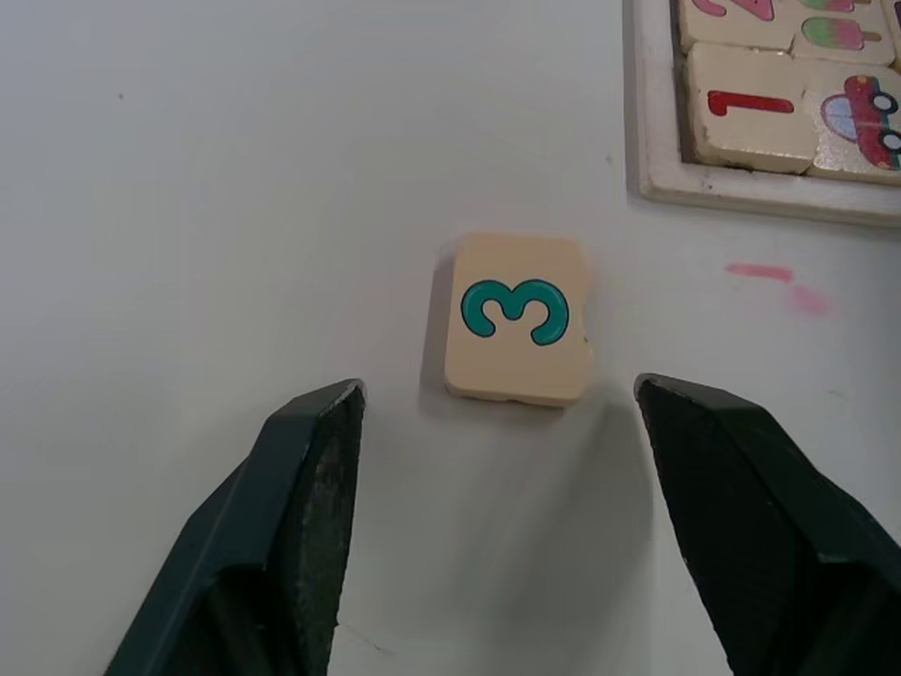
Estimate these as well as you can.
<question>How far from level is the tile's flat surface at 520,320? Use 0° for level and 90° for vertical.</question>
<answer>1°.</answer>
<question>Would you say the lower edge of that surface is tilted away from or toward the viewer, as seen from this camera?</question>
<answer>Toward.</answer>
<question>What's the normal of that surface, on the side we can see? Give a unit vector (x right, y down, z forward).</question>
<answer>[0.02, -0.37, -0.93]</answer>
